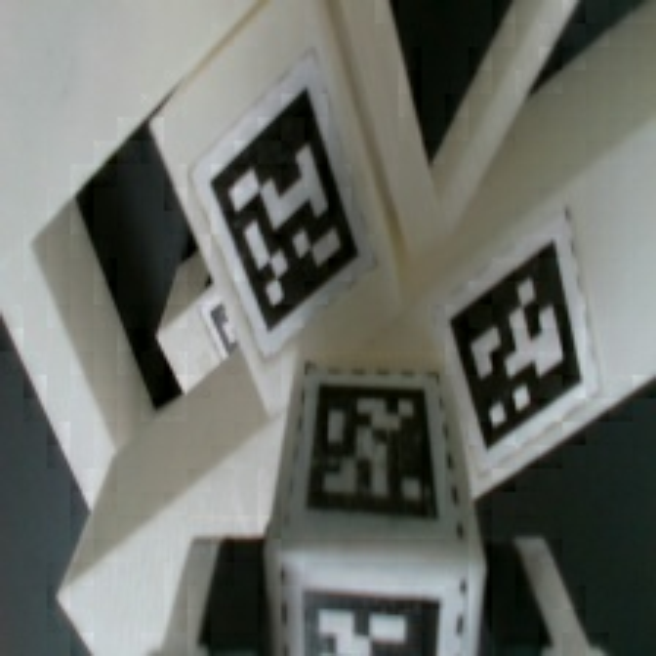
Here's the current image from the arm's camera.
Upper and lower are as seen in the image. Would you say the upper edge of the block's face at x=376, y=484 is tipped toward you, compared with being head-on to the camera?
No
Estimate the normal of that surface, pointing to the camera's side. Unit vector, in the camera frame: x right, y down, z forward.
[0.01, -0.83, -0.55]
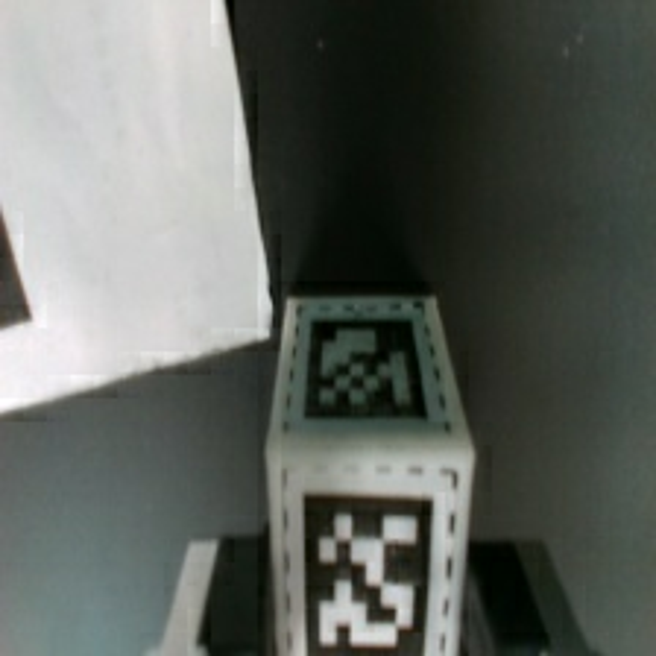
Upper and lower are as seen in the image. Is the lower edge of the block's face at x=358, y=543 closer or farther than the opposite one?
Farther
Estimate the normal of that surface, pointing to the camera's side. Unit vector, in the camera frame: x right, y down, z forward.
[-0.02, 0.42, -0.91]
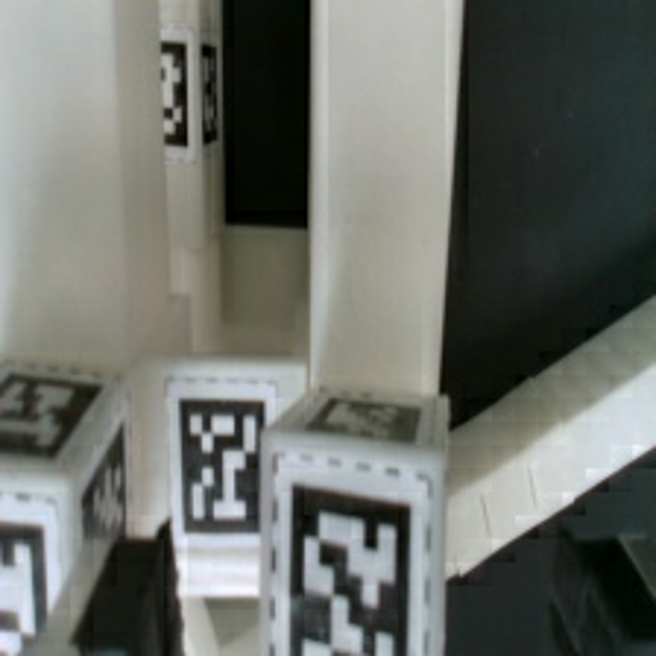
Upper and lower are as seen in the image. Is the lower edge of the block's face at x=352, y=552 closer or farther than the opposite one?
Farther
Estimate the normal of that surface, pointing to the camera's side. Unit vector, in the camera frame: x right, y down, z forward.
[-0.24, 0.11, -0.96]
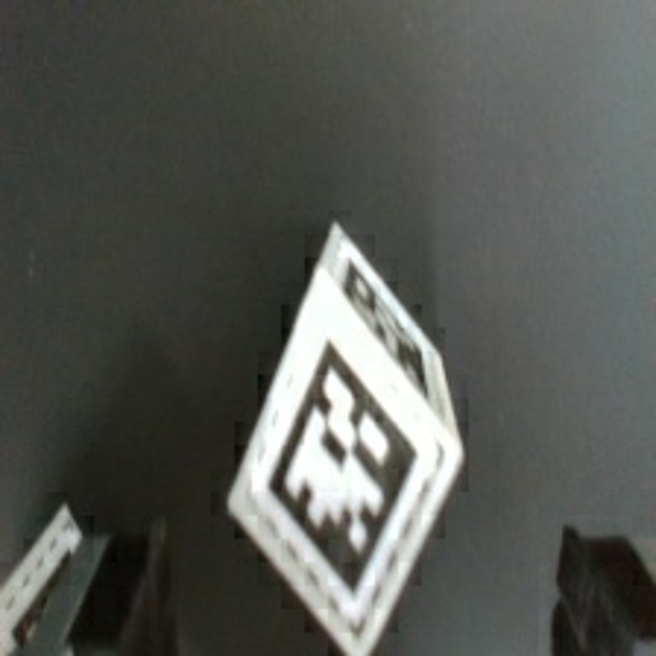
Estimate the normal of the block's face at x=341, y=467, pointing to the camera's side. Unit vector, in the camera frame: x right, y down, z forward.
[-0.12, 0.23, -0.97]
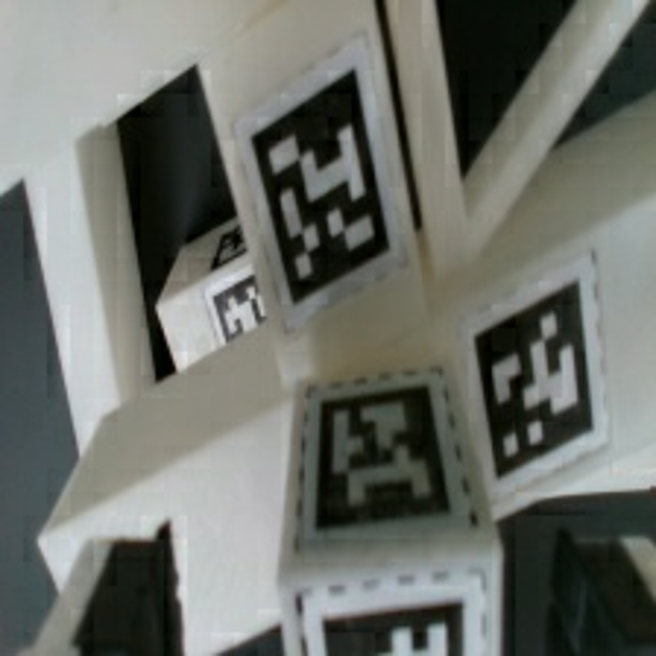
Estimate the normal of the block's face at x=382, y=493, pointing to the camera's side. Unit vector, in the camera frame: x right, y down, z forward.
[-0.12, -0.90, -0.41]
